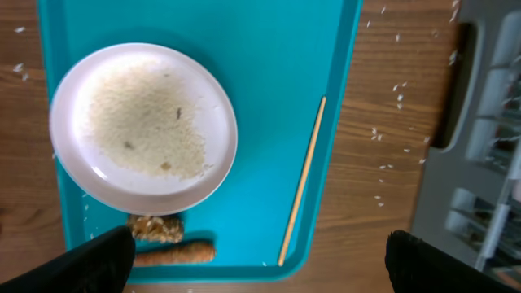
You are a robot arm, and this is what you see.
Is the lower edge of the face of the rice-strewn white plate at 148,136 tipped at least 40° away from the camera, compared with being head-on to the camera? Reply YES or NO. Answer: NO
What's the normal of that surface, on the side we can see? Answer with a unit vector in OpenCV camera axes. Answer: (0.17, 0.29, -0.94)
